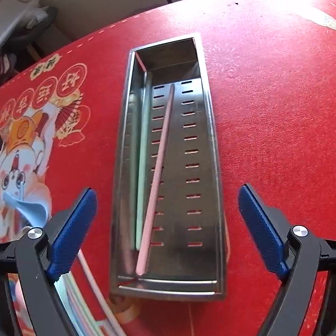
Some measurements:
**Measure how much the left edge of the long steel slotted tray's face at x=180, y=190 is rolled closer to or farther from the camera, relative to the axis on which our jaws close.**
16° farther from the camera.

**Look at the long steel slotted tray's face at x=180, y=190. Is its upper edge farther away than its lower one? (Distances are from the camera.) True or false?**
True.

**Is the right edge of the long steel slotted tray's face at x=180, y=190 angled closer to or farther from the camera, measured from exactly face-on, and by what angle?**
13° closer to the camera.

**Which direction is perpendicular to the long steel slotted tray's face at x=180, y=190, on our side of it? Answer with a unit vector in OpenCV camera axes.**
(-0.27, -0.31, -0.91)

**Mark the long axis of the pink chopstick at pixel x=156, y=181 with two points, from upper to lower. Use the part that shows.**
x=172, y=85 and x=139, y=276

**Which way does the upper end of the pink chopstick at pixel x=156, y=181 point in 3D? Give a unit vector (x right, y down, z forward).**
(0.15, -0.94, 0.31)

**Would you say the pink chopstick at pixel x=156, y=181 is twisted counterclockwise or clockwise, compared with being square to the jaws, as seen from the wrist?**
Clockwise.

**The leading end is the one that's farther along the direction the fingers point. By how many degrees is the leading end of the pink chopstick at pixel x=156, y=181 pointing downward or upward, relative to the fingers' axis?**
49° upward.

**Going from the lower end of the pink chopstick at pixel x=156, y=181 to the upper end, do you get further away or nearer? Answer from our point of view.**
Further away.

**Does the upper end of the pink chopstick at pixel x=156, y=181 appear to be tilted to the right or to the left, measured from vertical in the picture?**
To the right.

